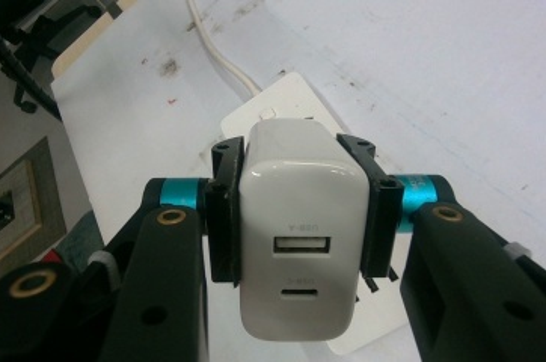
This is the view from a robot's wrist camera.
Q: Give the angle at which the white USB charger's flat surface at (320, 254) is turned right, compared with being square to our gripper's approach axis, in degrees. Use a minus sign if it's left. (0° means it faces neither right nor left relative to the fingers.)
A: -1
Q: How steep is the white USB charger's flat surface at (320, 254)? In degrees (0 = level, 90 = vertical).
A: 46°.
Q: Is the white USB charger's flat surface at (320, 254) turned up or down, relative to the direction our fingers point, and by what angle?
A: 2° down.
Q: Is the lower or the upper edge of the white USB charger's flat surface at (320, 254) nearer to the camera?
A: Upper.
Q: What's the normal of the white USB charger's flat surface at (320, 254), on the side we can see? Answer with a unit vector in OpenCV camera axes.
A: [0.01, 0.33, -0.94]
